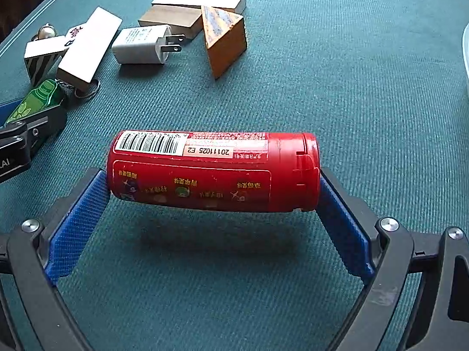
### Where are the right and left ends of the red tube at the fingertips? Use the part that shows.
[320, 176] and [106, 161]

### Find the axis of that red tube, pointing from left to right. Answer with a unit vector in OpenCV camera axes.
x=1.00, y=0.06, z=-0.08

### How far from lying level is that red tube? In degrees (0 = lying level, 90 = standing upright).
3 degrees.

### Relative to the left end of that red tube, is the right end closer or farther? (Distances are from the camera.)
Closer.

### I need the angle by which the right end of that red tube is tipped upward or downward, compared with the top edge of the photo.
4 degrees down.

